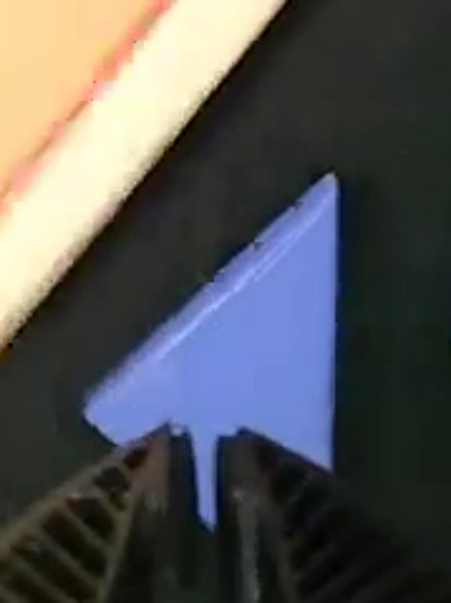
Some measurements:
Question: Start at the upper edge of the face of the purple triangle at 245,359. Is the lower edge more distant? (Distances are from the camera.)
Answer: Yes.

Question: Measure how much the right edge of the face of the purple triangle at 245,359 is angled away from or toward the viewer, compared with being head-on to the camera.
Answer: 5° toward.

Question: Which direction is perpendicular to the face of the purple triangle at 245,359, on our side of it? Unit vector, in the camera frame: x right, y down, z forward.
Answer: [-0.09, 0.37, -0.92]

